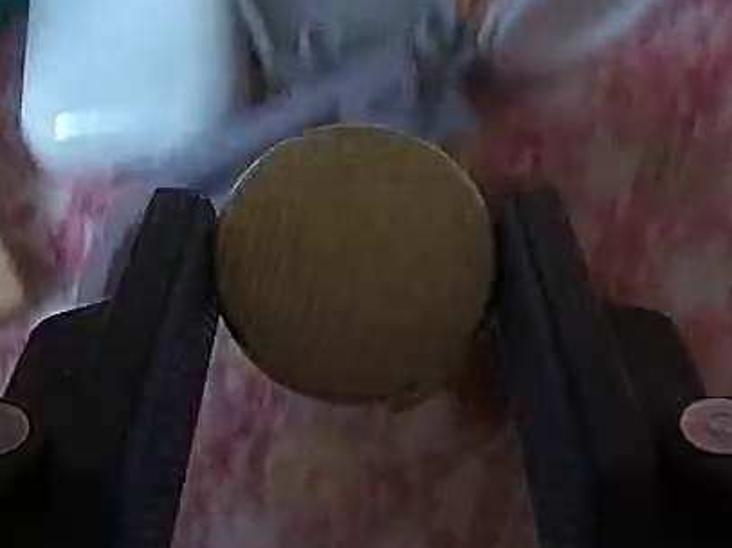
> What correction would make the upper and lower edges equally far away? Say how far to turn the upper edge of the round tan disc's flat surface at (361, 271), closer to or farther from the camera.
Turn it farther from the camera by 2 degrees.
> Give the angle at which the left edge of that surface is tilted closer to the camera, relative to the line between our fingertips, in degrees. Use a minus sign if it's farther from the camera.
-2
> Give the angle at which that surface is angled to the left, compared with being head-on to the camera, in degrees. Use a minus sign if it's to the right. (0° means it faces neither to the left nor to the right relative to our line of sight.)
2
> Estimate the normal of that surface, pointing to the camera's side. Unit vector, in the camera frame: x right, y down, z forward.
x=-0.03, y=0.04, z=-1.00
